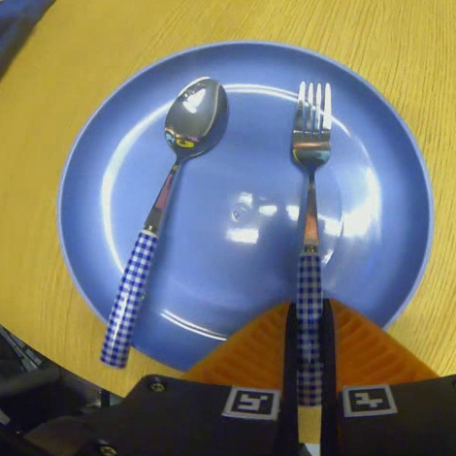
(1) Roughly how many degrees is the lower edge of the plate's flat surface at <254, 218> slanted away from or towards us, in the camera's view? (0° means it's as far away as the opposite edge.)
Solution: Towards us by 4°.
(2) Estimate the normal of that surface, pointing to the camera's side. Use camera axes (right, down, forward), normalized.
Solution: x=-0.16, y=-0.04, z=-0.99
